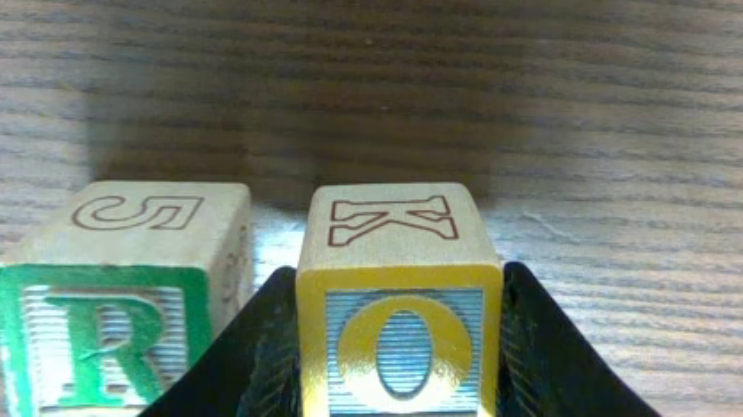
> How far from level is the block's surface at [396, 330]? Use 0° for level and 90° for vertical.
9 degrees
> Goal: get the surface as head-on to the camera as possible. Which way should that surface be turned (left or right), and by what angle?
turn it left by 4 degrees
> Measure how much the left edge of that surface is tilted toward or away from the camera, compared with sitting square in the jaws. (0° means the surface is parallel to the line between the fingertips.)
toward the camera by 3 degrees
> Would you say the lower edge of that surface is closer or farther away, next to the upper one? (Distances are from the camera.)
farther away
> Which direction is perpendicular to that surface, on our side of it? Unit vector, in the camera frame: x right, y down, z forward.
(0.02, 0.28, -0.96)
